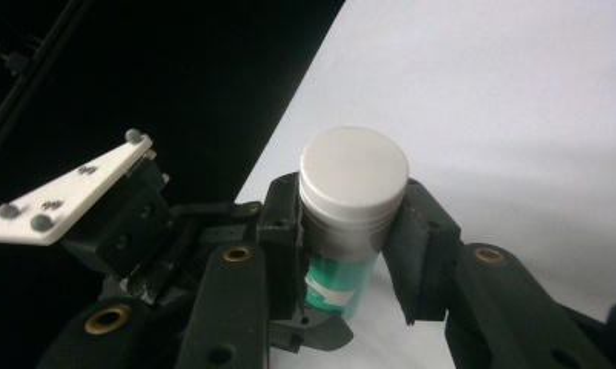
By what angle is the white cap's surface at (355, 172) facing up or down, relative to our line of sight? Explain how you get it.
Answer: Normal (right, down, forward): [0.02, -0.61, -0.79]
Result: 40 degrees up
